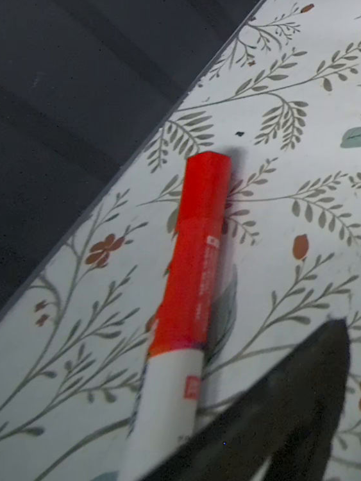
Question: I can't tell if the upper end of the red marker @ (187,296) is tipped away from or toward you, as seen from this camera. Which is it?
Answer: away

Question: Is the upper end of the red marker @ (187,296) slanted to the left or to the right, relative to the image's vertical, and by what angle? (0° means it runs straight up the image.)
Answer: 10 degrees right

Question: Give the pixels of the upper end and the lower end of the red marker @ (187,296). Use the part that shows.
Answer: (213,152) and (156,474)

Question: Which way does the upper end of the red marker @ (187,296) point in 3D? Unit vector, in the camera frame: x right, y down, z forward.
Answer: [0.07, -0.85, 0.52]

